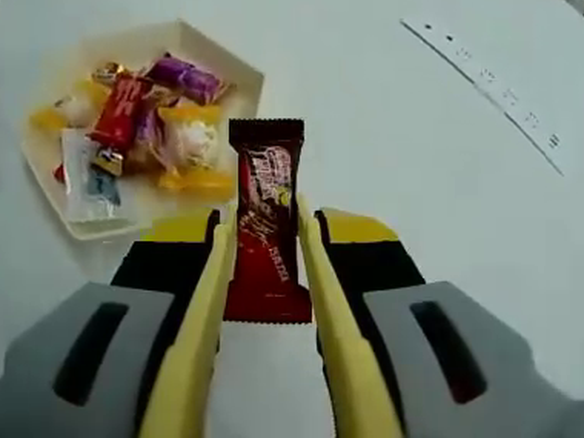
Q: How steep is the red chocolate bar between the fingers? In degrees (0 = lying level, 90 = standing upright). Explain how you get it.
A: Ends: upper (266, 119); lower (266, 324)
Axis, lower to upper (right, down, forward): x=-0.03, y=-0.97, z=0.24
Up: x=0.13, y=-0.30, z=-0.95
Result: 3°.
